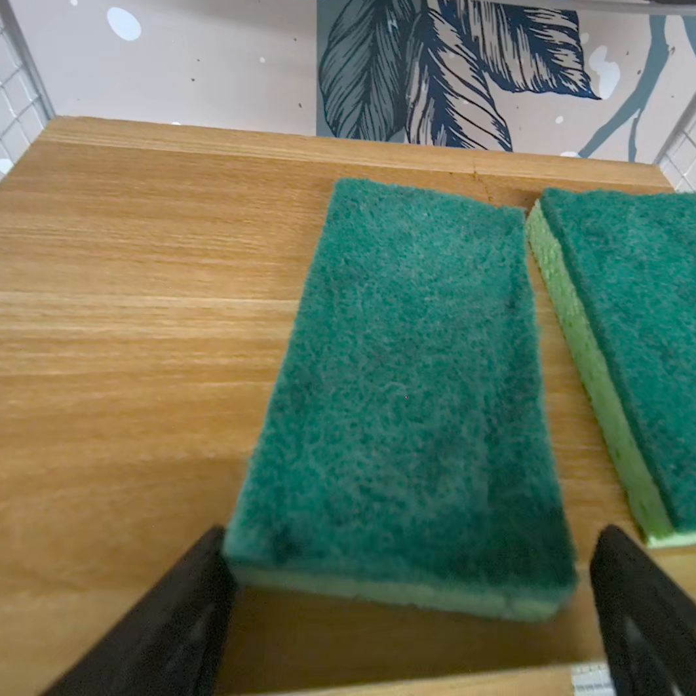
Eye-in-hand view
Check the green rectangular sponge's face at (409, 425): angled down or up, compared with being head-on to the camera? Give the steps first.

Normal (right, down, forward): [0.01, -0.56, -0.83]
Result: Up

